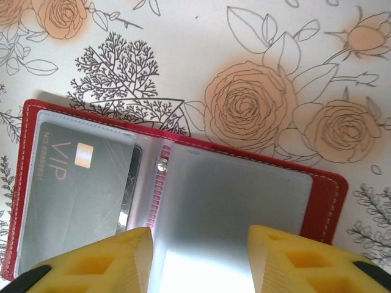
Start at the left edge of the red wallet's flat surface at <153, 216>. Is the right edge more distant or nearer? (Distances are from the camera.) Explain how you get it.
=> Normal (right, down, forward): [-0.14, 0.11, -0.98]
Result: Nearer
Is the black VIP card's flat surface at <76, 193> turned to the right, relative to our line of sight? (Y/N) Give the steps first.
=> Normal (right, down, forward): [-0.19, 0.10, -0.98]
Result: N
